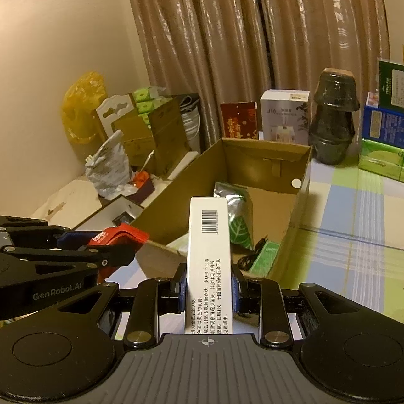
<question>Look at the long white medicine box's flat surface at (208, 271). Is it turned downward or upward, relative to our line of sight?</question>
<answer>Up</answer>
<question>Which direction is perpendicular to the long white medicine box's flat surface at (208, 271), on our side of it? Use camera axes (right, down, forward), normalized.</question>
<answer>(-0.01, -0.61, -0.79)</answer>
